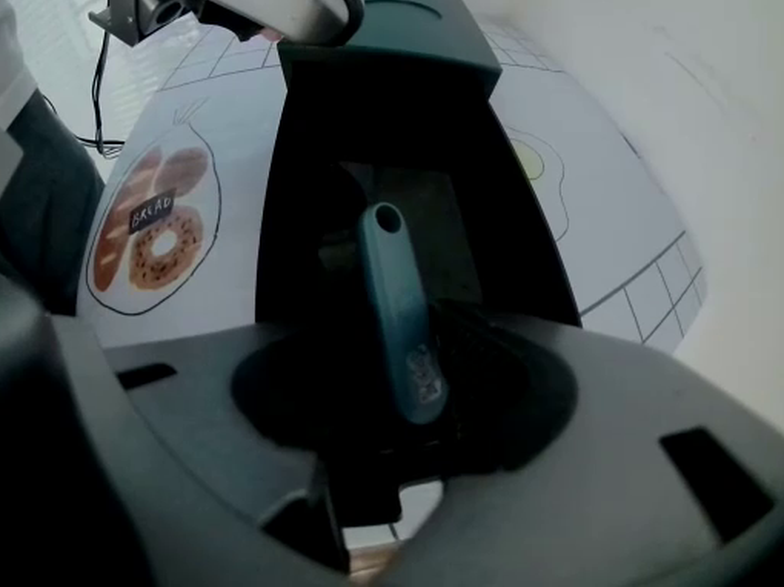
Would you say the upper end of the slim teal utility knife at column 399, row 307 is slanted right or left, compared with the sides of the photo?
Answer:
left
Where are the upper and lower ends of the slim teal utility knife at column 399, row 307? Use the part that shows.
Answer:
column 382, row 202 and column 422, row 425
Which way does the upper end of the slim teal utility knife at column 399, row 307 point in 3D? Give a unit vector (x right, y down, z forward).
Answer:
[-0.17, -0.99, -0.03]
